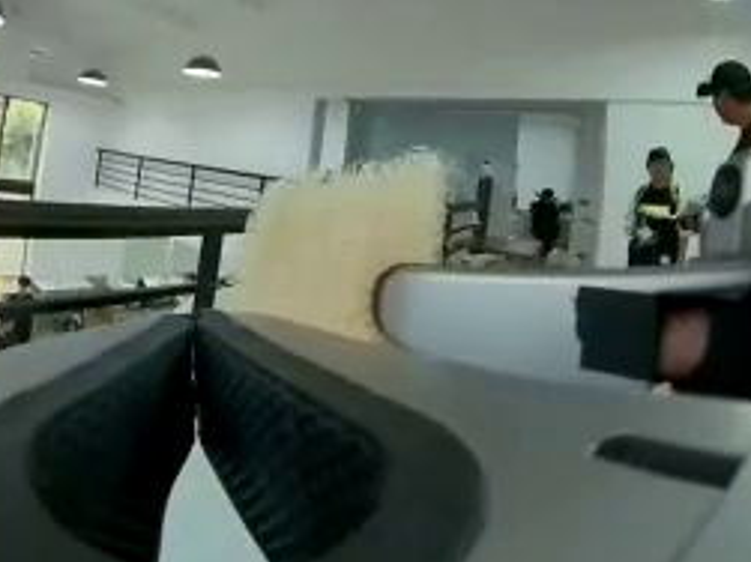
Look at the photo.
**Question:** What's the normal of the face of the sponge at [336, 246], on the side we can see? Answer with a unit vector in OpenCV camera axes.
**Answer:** (0.03, 0.04, -1.00)

